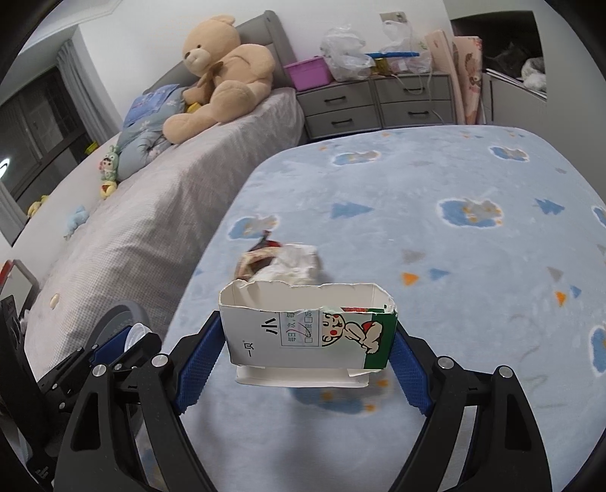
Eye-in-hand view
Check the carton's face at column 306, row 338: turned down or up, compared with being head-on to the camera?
down
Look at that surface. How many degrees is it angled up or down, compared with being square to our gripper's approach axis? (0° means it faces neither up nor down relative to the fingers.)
0 degrees
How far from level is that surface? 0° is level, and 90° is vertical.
57 degrees
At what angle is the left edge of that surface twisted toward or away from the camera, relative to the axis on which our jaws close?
7 degrees away from the camera
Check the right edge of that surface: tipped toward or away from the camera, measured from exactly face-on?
toward the camera
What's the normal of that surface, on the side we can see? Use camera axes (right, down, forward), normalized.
(-0.13, 0.23, -0.96)
